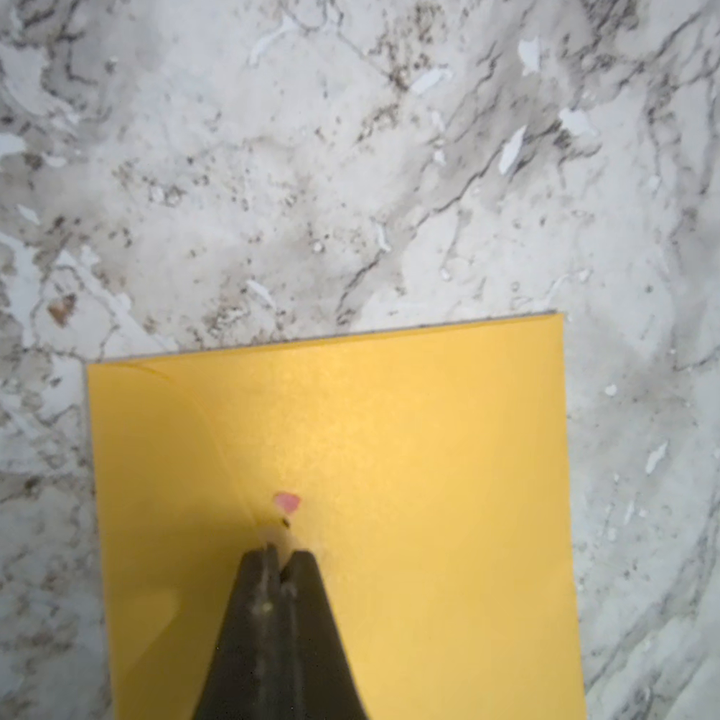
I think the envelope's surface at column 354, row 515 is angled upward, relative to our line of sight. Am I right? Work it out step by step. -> Normal (right, down, forward): x=0.45, y=0.13, z=-0.89
Result: No
